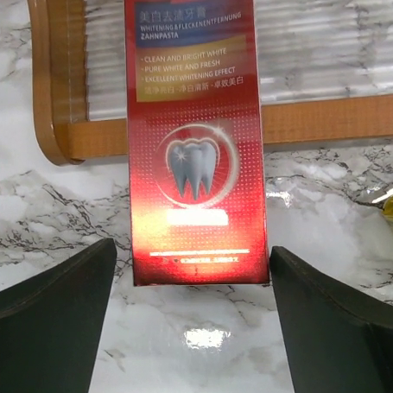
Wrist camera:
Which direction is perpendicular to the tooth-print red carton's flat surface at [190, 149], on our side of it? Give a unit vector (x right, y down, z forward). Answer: [-0.17, -0.08, -0.98]
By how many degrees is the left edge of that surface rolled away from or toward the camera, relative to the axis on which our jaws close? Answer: Away by 9 degrees
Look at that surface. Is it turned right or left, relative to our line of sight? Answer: Left
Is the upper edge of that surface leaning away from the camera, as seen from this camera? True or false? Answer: True
